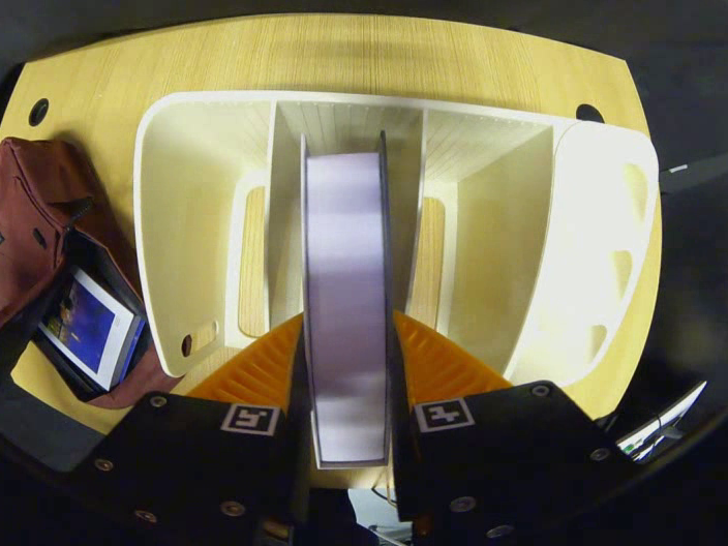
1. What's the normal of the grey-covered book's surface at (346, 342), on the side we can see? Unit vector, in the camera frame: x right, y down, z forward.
(0.08, 0.02, -1.00)
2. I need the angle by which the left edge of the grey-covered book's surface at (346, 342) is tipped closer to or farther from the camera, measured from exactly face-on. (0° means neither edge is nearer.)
closer by 2°
